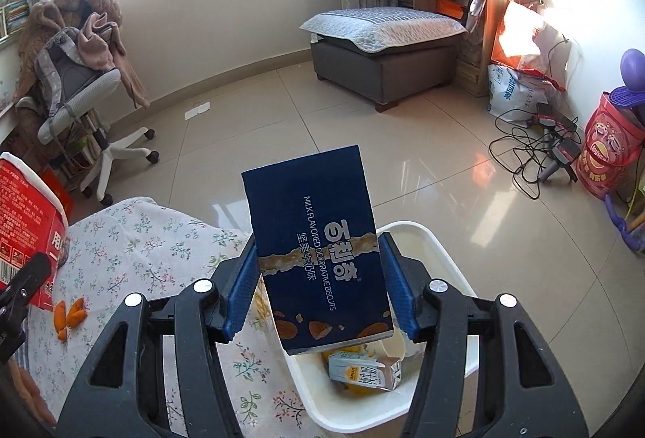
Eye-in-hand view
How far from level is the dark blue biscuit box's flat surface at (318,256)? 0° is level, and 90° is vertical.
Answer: 38°
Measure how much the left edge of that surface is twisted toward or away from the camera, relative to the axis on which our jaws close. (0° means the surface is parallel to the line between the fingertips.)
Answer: away from the camera by 2°
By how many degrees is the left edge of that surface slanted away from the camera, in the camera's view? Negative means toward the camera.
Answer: 2
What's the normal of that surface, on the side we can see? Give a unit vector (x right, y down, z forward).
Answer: x=-0.03, y=0.03, z=-1.00
